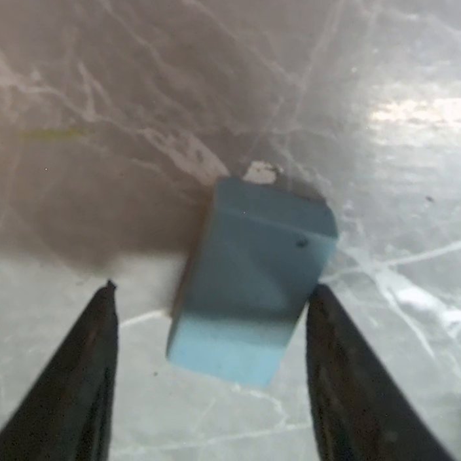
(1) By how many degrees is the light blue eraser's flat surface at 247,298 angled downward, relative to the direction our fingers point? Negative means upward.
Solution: -4
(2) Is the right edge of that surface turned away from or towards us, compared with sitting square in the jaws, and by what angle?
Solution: 4° towards us
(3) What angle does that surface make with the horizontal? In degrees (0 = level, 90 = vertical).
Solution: 1°
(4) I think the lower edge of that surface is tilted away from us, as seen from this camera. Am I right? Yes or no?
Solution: yes
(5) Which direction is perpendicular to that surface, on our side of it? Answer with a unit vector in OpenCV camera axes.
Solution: [-0.04, 0.67, -0.74]
